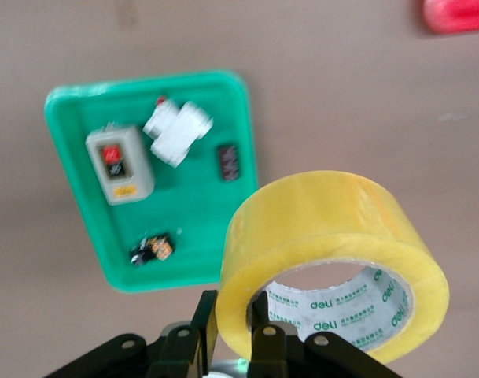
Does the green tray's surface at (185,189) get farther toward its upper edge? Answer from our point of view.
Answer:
nope
